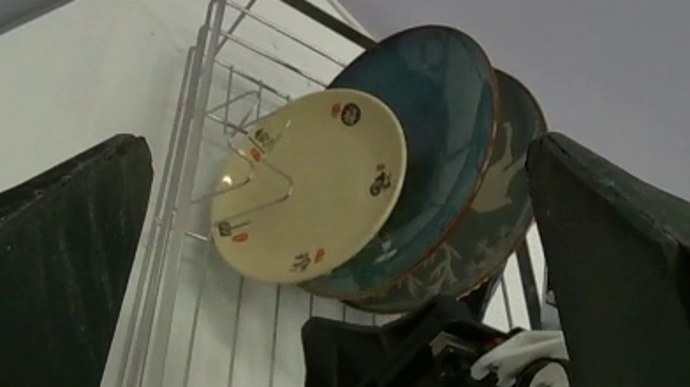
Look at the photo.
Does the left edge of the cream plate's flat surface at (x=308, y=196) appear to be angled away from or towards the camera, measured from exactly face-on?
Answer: Away
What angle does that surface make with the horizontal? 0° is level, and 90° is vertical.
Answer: 64°
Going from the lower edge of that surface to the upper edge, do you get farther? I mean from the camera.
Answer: Yes
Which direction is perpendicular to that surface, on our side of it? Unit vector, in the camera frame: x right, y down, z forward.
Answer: [-0.46, -0.49, -0.74]
